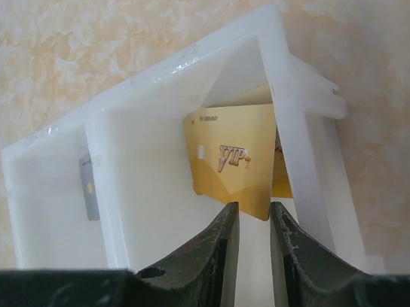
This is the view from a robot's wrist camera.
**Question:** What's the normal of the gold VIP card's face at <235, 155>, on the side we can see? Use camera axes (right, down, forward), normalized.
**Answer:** [-0.82, -0.04, -0.56]

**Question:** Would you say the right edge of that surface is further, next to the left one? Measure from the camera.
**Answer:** nope

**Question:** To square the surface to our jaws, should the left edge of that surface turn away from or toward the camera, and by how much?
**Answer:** turn it toward the camera by 46 deg

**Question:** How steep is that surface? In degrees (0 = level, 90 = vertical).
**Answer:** 16 deg

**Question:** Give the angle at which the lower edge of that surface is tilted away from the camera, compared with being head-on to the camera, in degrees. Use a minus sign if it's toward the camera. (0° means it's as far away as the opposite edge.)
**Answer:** -3

